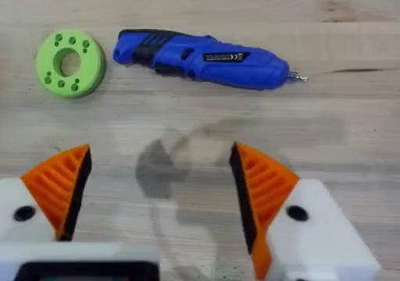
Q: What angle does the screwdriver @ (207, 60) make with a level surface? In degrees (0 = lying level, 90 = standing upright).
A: 2°
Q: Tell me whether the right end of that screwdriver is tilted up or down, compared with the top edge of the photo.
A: down
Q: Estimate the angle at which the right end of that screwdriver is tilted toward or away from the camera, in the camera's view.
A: toward the camera by 4°
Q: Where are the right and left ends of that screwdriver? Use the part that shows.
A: (307, 80) and (115, 41)
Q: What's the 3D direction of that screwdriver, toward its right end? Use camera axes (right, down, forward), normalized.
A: [0.97, 0.25, -0.02]
